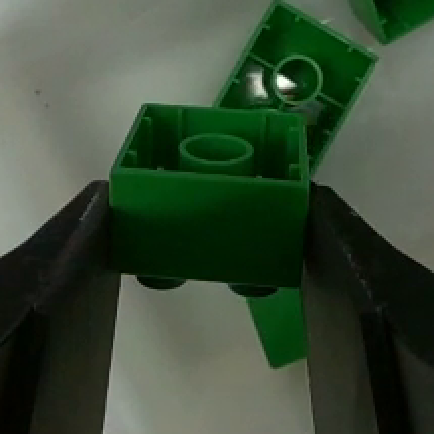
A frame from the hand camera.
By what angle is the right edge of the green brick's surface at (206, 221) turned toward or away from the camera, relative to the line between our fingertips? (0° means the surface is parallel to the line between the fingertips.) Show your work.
Normal (right, down, forward): [-0.07, 0.41, -0.91]
Line between the fingertips: [1.00, 0.00, -0.01]
Result: 4° toward

